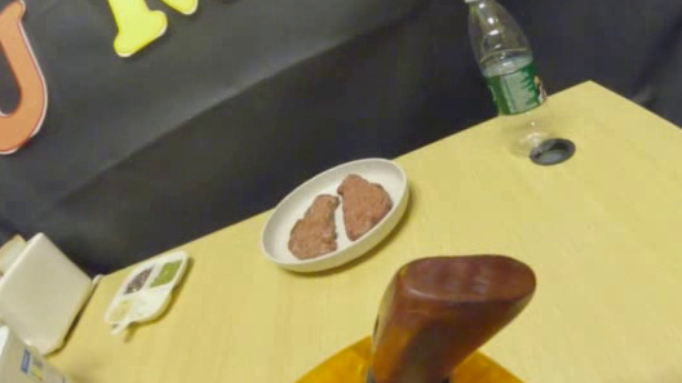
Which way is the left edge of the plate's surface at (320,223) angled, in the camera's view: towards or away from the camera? away
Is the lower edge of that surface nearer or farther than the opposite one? nearer
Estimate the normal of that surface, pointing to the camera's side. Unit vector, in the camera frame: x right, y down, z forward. (-0.48, -0.74, -0.47)
